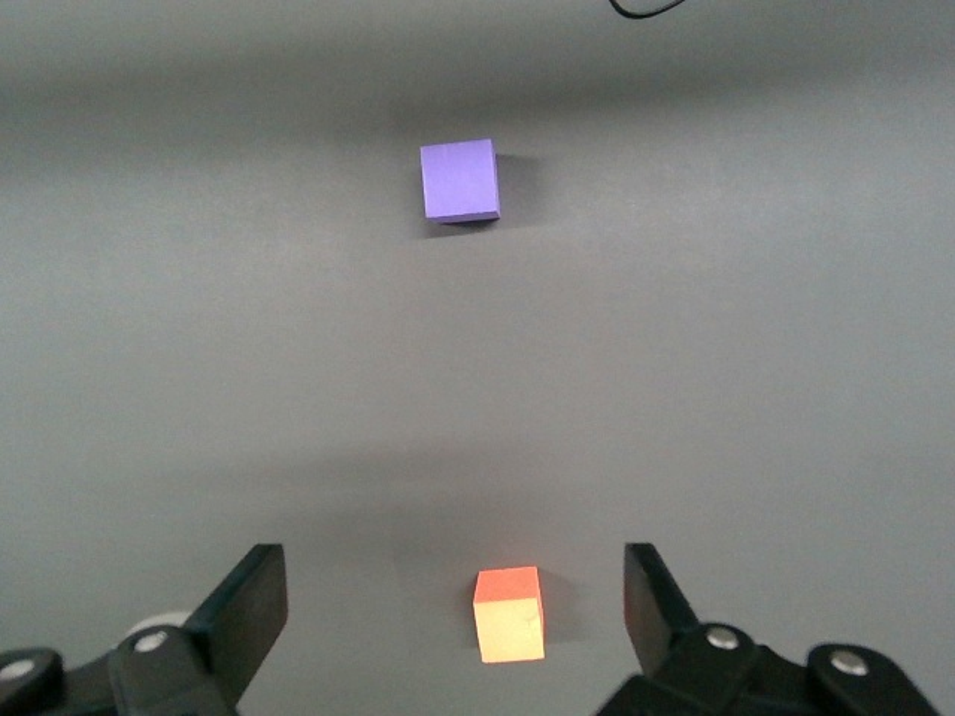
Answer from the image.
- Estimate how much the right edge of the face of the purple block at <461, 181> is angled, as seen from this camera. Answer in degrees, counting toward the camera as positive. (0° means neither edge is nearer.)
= 8
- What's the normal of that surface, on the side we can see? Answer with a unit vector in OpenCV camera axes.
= x=-0.11, y=0.16, z=-0.98
